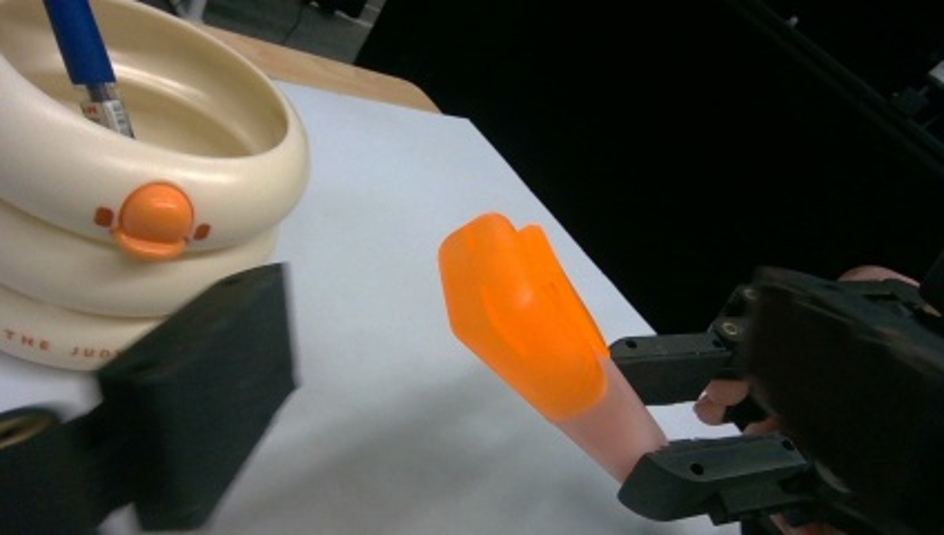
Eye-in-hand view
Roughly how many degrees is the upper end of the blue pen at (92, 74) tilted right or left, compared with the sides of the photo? Left by 21°.
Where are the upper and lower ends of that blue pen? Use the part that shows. (64, 1) and (117, 139)
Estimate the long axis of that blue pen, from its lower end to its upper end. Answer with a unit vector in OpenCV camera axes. (-0.04, -0.89, -0.46)
